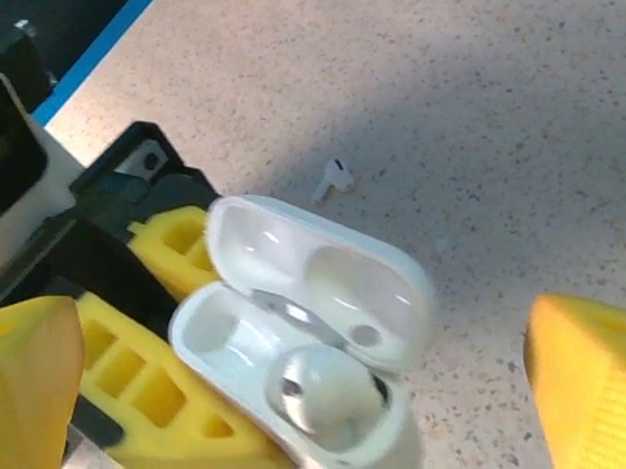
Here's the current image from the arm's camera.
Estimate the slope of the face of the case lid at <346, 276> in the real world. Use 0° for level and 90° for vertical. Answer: 38°.
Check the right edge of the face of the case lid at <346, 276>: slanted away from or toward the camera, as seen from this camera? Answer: Toward the camera.
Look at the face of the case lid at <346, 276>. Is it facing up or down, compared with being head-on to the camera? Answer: Down.
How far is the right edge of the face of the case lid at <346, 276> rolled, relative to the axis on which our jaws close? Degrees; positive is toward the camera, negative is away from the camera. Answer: 43
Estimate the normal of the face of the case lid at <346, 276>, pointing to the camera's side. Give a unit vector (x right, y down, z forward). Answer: [-0.67, 0.27, -0.69]
